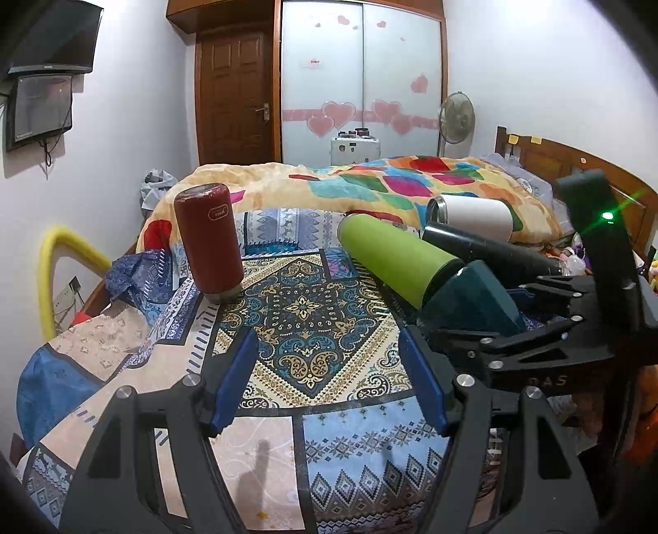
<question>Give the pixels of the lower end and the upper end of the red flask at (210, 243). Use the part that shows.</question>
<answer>(226, 300) and (198, 185)</answer>
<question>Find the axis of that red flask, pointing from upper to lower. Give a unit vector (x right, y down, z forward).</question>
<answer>(0.03, 0.86, 0.51)</answer>
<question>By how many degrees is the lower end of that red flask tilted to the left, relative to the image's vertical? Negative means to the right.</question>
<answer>-14</answer>
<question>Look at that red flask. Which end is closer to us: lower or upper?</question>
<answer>the upper end</answer>
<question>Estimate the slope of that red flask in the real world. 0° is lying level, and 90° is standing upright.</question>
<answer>89 degrees</answer>
